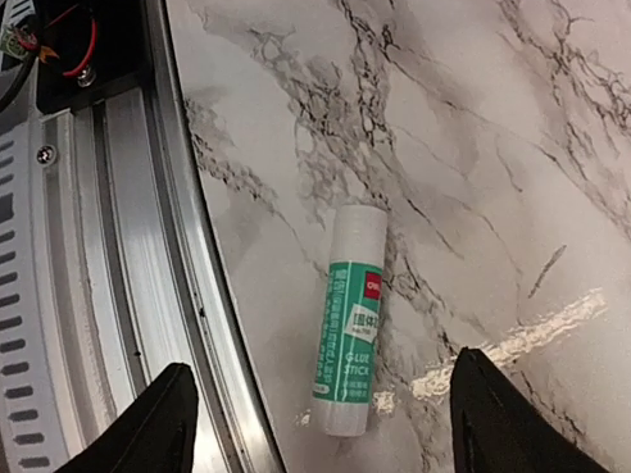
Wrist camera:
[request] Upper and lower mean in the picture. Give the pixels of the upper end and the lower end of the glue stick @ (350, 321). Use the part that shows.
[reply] (361, 205) and (336, 436)
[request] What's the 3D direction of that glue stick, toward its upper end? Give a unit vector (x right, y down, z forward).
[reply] (0.12, -0.95, 0.27)
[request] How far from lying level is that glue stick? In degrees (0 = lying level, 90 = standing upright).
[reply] 0 deg.
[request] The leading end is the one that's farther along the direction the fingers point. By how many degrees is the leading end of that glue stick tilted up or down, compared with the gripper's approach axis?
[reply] Up by 39 deg.
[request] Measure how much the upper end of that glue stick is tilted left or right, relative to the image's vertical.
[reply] Right by 6 deg.
